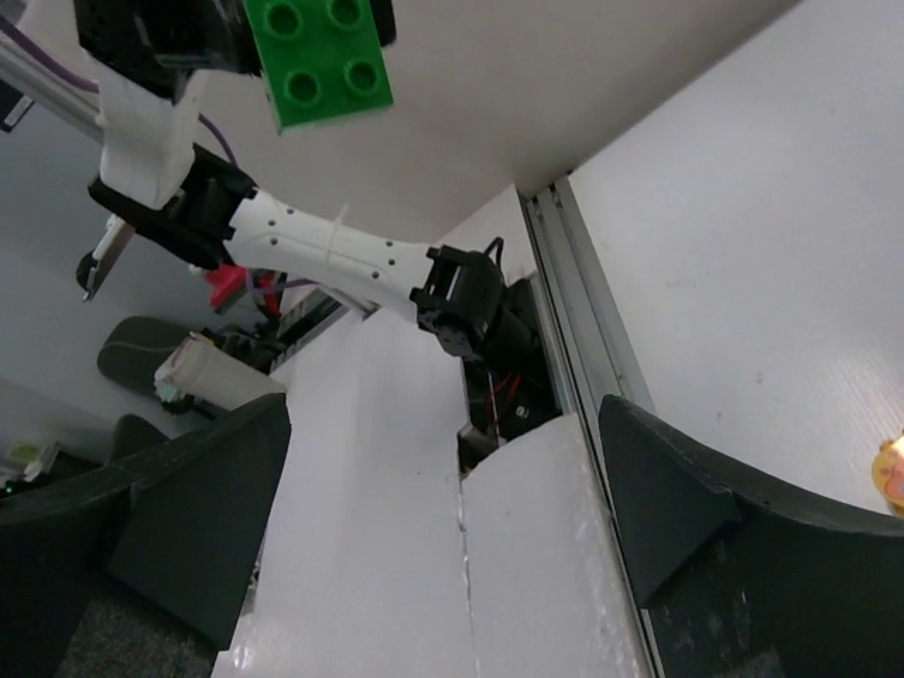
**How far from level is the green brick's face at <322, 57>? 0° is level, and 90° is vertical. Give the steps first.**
Normal (right, down, forward): [0.27, 0.21, -0.94]
Up: [-0.67, -0.48, -0.56]
Result: 76 deg

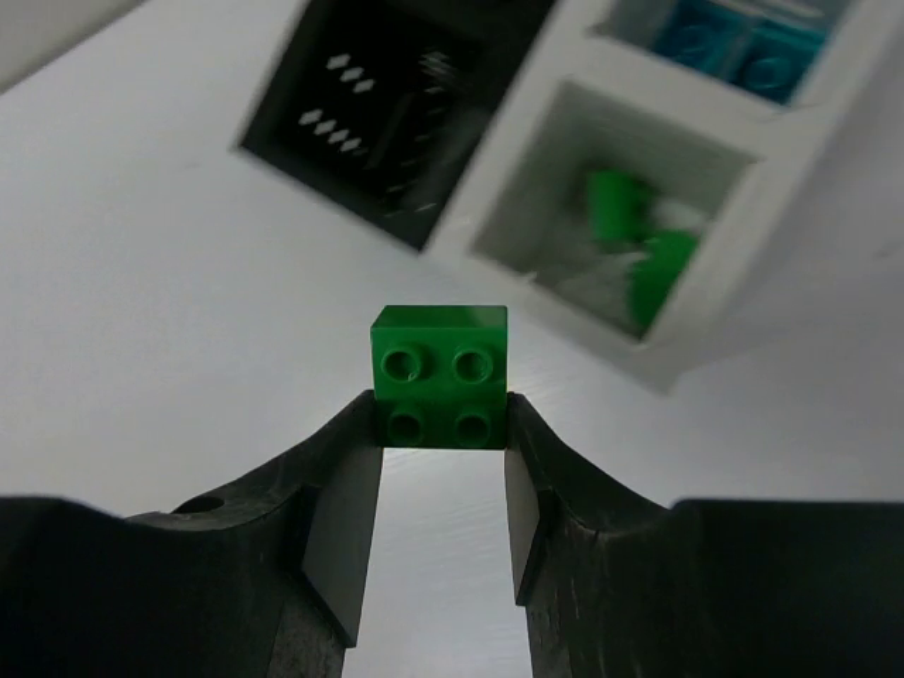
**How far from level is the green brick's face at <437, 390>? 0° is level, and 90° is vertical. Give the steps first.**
Normal (right, down, forward): [-0.10, 0.27, -0.96]
Up: [-0.33, -0.03, -0.94]
Result: 22 deg

